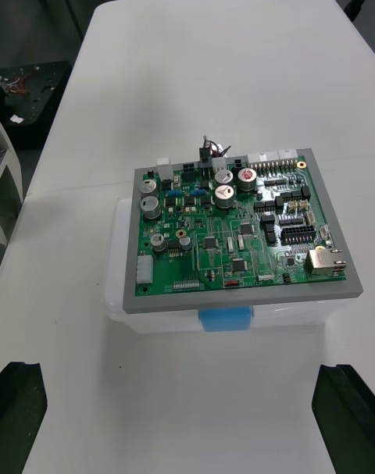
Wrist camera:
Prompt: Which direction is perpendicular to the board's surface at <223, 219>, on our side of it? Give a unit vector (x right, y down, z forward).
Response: [-0.13, -0.51, -0.85]

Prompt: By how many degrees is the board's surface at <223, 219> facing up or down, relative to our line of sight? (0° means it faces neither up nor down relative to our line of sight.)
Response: up by 34°

